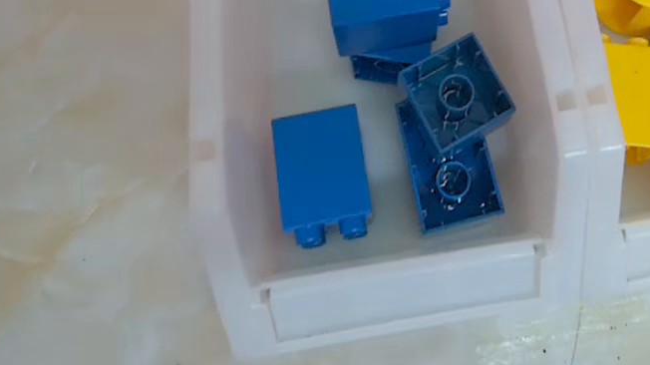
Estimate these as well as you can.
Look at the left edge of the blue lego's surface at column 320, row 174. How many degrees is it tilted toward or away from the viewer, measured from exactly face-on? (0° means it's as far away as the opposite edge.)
Away by 7°
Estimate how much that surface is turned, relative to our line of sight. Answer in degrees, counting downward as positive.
-10
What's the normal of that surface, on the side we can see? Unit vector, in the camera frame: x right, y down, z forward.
[-0.11, -0.17, -0.98]
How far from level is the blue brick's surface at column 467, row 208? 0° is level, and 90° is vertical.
6°
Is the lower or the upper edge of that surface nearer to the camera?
Lower
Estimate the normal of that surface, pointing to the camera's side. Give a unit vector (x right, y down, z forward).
[-0.20, -0.19, -0.96]
